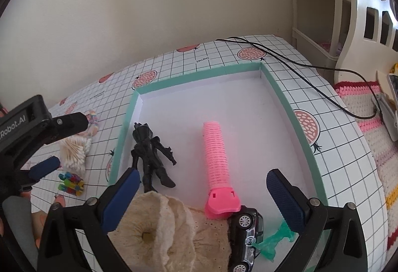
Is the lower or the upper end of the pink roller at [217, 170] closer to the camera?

Lower

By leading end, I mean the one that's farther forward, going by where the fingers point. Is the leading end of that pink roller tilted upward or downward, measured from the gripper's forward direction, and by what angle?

32 degrees up

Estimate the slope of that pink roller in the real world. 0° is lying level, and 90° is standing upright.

4 degrees

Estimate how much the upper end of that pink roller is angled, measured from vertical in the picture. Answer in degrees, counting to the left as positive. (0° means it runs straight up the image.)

8

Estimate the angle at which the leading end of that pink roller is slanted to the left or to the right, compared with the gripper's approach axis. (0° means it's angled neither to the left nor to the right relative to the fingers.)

5 degrees left

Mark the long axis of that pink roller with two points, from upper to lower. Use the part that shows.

[210, 121] and [223, 218]

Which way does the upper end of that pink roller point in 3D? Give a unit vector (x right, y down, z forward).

x=-0.06, y=-0.77, z=0.63

